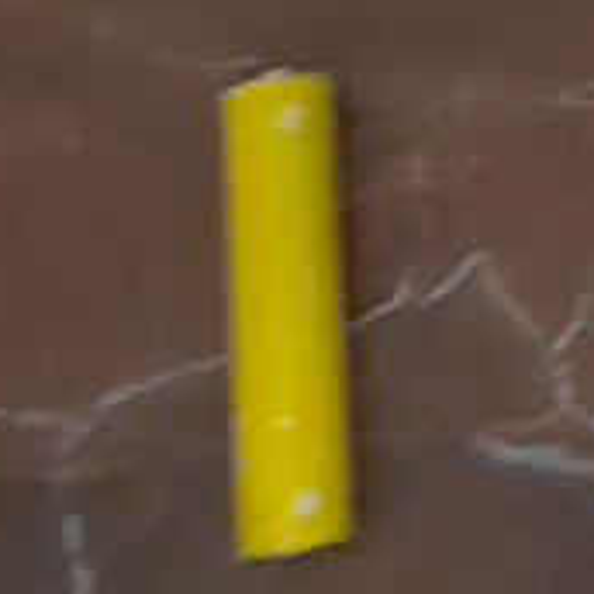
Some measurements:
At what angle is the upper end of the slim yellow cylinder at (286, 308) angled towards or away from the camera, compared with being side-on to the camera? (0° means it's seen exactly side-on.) Away by 3 degrees
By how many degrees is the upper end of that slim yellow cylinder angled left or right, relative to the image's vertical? Left by 3 degrees
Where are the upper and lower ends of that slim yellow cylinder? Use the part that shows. (274, 74) and (298, 553)
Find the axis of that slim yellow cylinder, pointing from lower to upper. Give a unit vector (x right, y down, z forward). [-0.10, -0.99, 0.06]
